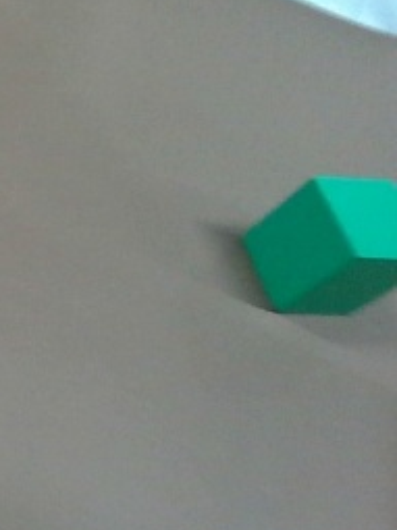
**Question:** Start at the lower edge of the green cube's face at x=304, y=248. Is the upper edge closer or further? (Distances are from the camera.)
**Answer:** further

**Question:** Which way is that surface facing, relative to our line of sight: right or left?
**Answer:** left

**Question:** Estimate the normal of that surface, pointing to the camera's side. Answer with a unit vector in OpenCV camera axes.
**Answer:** [-0.66, -0.14, -0.74]

